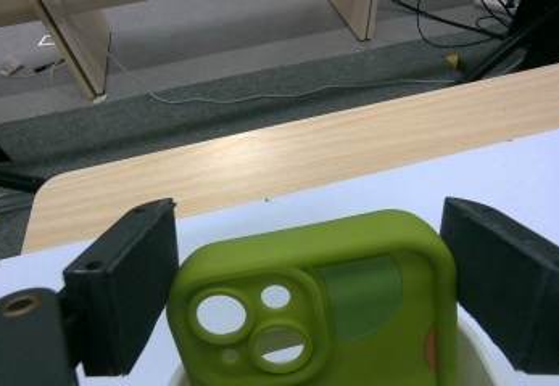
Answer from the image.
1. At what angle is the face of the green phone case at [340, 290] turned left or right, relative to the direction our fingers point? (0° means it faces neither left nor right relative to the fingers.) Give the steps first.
Normal (right, down, forward): (0.00, 0.26, -0.97)
Fingers: (0.00, -0.30, 0.95)
Result: 0°.
